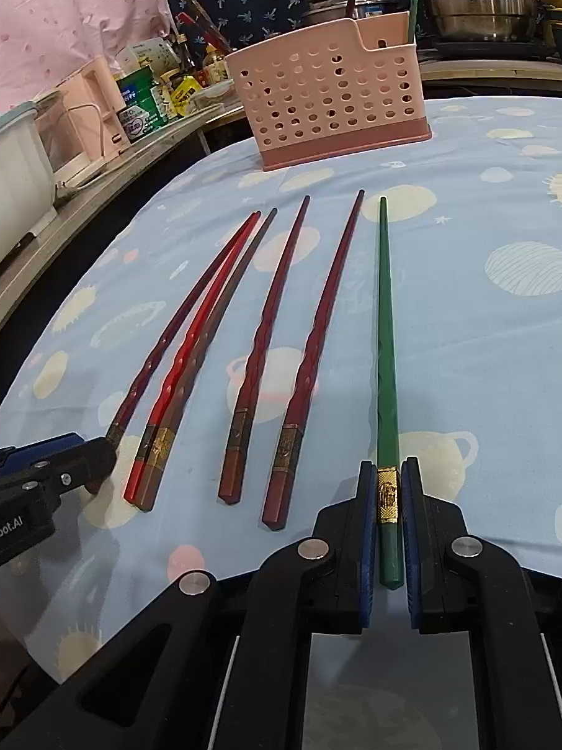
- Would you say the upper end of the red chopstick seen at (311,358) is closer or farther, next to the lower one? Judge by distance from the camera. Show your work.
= Ends: upper (362,190); lower (271,529)
Axis, lower to upper (right, down, forward): x=0.24, y=-0.79, z=0.57
Result: farther
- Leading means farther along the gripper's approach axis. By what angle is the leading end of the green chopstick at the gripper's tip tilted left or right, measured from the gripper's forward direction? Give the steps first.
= Ends: upper (382,197); lower (391,588)
Axis, lower to upper (right, down, forward): x=0.16, y=-0.75, z=0.64
Fingers: x=0.27, y=-0.25, z=0.93
Result: left by 2 degrees
